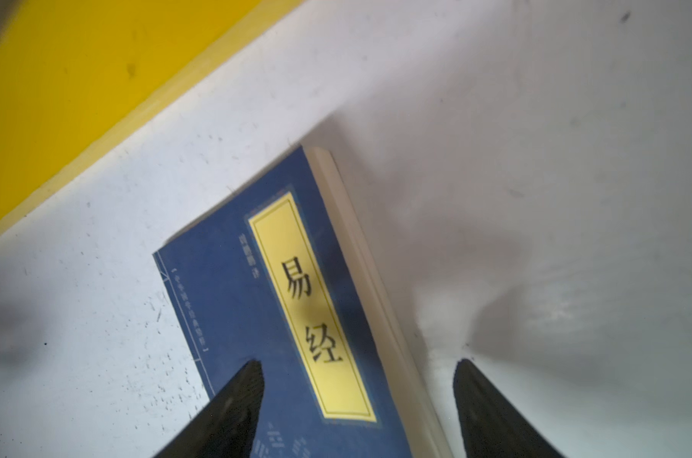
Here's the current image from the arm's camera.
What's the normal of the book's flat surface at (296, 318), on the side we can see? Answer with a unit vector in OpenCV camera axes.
(-0.46, 0.18, -0.87)

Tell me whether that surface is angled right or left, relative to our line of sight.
left

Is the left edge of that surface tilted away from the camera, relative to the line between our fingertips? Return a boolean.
true

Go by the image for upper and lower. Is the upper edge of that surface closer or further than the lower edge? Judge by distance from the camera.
closer

